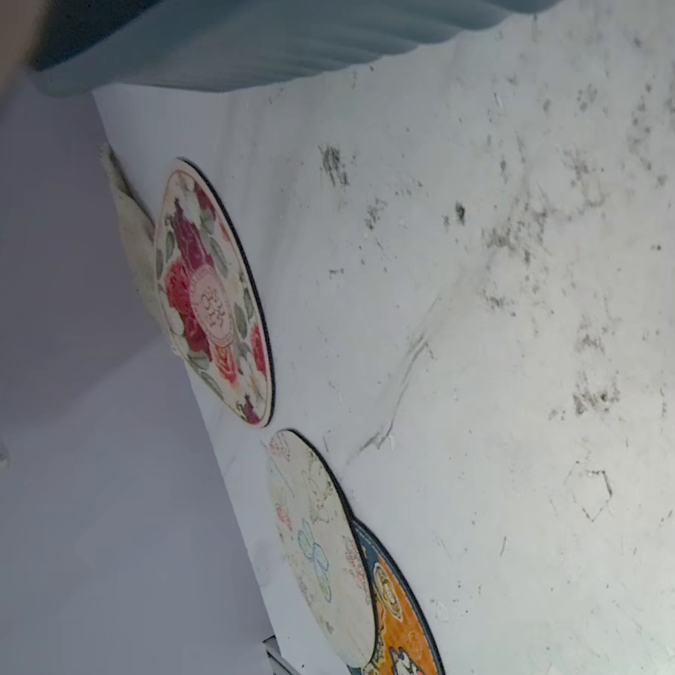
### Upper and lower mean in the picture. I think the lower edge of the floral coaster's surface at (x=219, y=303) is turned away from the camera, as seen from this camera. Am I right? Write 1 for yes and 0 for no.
1

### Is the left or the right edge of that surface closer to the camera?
the right edge

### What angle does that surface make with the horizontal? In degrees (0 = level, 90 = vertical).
1 deg

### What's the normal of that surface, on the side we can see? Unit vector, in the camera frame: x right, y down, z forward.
(-0.91, 0.17, -0.37)

